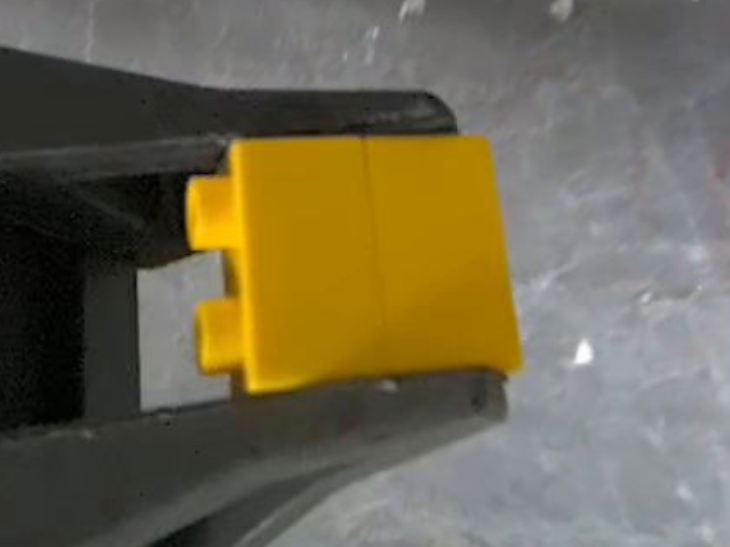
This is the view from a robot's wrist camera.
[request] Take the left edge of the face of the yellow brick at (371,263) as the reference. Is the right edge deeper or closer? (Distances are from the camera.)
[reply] deeper
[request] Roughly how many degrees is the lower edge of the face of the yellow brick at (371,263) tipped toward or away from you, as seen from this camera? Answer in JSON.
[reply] {"direction": "toward", "degrees": 6}
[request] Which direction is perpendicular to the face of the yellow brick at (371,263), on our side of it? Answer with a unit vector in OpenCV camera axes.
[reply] [0.36, -0.09, -0.93]
